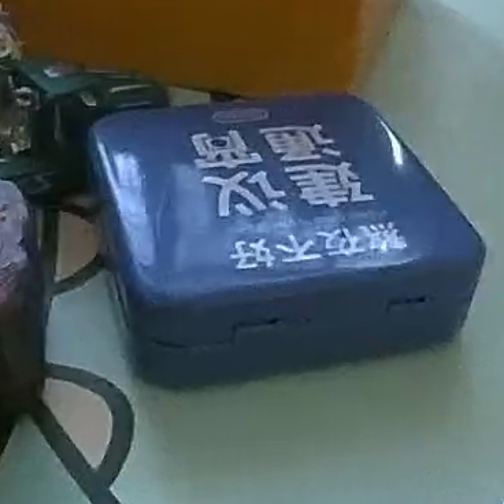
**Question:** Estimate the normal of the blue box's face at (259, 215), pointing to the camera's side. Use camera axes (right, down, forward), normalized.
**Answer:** x=0.07, y=-0.78, z=-0.63

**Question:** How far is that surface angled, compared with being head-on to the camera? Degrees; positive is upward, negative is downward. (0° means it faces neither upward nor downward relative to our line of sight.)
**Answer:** 54

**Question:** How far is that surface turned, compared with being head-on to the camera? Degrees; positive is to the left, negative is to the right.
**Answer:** -7

